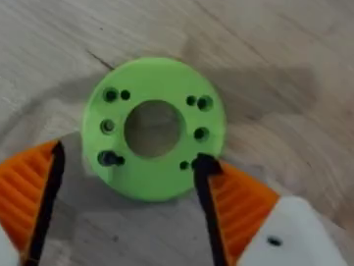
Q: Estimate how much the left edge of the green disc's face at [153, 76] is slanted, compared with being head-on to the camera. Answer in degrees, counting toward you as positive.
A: 6
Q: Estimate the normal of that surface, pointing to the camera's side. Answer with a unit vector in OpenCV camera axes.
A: (0.17, 0.07, -0.98)
